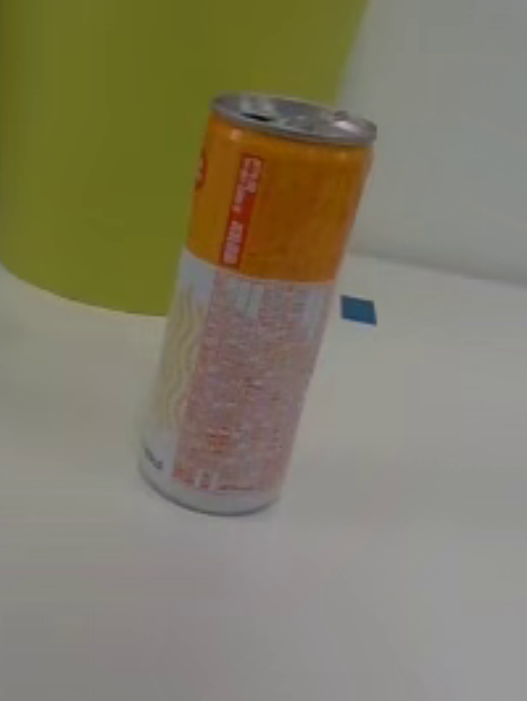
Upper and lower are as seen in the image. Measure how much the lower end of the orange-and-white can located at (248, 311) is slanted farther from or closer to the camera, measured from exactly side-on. 22° farther
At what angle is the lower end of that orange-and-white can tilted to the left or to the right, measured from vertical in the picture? 13° left
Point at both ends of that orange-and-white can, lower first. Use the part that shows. (202, 510) and (296, 99)
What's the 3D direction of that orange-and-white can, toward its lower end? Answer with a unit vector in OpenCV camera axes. (-0.21, 0.90, 0.38)
